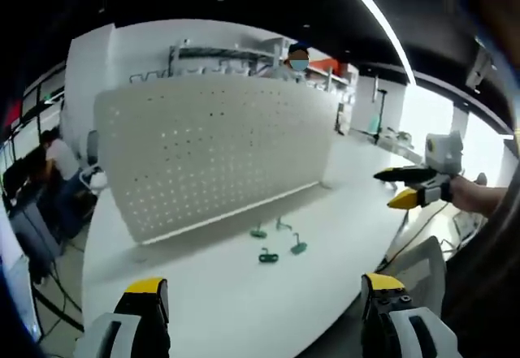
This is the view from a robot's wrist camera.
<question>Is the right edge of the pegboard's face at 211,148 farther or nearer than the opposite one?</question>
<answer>Farther.</answer>
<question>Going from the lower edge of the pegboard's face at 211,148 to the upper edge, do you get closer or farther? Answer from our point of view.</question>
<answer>Closer.</answer>
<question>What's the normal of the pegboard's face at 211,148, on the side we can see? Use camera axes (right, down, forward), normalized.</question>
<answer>x=0.57, y=0.41, z=-0.72</answer>
